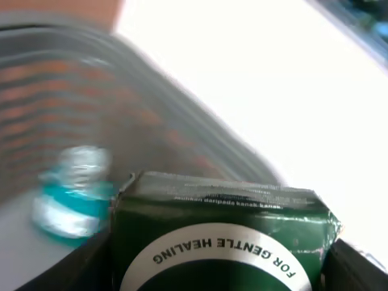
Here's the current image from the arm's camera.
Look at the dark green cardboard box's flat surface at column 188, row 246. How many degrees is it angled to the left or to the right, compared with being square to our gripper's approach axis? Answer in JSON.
{"direction": "left", "degrees": 1}
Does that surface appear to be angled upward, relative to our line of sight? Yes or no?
no
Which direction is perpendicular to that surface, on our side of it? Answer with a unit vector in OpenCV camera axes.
x=-0.11, y=0.13, z=-0.99
